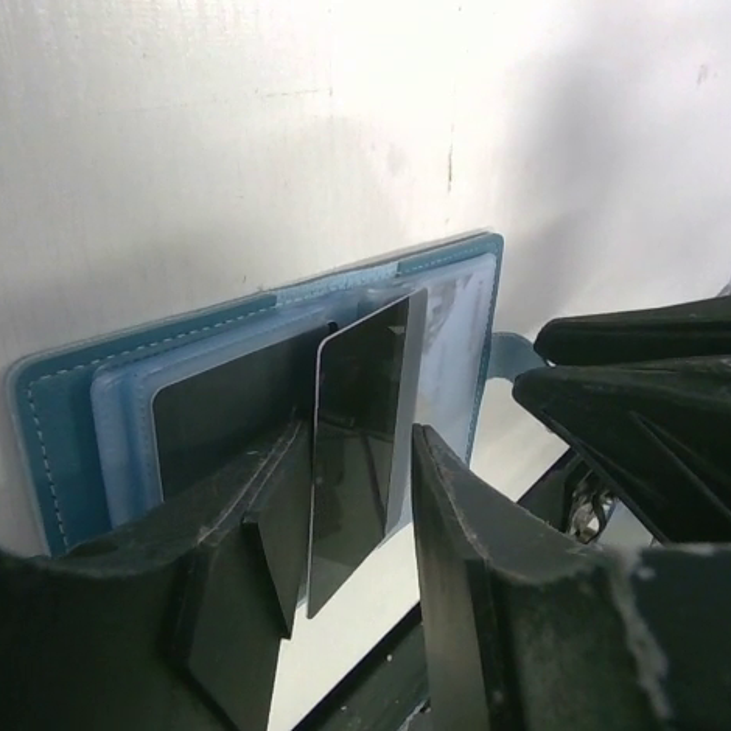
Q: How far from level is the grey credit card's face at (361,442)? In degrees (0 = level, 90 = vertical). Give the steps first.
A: Normal (right, down, forward): x=0.80, y=0.30, z=-0.51
Up: x=0.74, y=0.34, z=-0.58
Result: 6 deg
